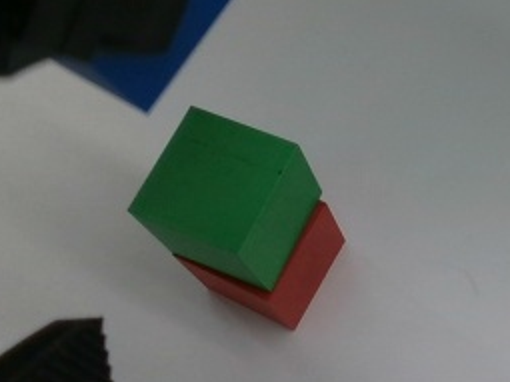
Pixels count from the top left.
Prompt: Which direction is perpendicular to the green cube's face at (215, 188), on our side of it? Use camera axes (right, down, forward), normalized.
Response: x=-0.24, y=-0.36, z=-0.90

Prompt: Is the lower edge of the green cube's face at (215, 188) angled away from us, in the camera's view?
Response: Nope

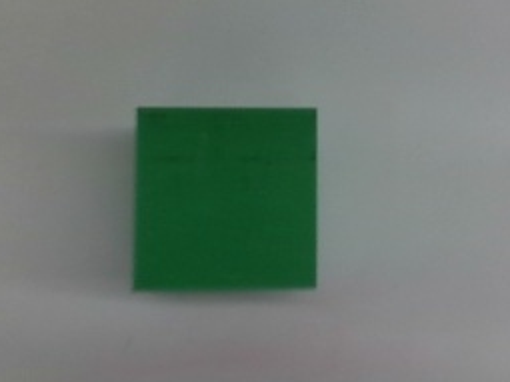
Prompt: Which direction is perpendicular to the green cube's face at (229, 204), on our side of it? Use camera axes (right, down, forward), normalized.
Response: x=0.04, y=0.09, z=-1.00

